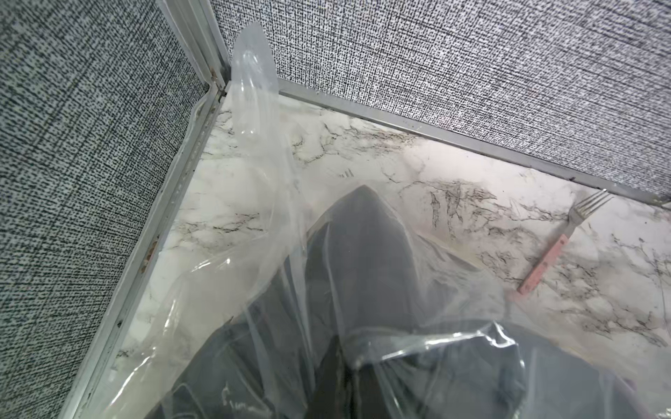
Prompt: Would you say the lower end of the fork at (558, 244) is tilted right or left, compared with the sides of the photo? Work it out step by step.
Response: Ends: lower (522, 295); upper (599, 187)
Result: left

